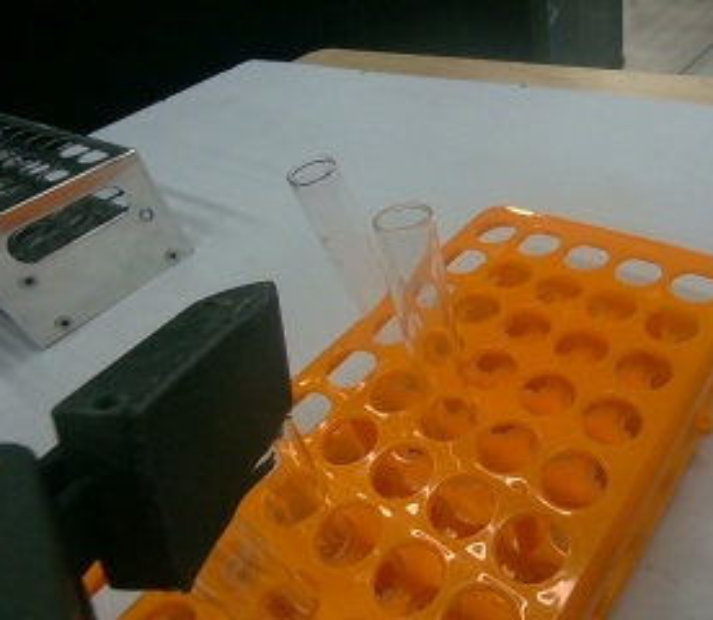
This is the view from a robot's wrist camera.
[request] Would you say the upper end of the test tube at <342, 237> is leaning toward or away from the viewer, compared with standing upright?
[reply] Toward
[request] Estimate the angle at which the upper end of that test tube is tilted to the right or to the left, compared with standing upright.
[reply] 4° left
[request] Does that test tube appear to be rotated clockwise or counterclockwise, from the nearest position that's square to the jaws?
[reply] CCW
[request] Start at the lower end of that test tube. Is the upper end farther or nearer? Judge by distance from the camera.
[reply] Nearer
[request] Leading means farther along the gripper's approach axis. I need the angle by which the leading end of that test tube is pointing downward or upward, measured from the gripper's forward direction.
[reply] 56° down
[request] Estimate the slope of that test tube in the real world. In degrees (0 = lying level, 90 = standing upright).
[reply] 81°
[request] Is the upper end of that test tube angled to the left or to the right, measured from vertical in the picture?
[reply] Left
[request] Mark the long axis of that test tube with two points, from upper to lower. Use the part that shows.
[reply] <305, 163> and <378, 307>
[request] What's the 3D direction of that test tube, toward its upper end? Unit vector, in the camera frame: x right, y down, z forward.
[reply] [-0.33, -0.62, -0.72]
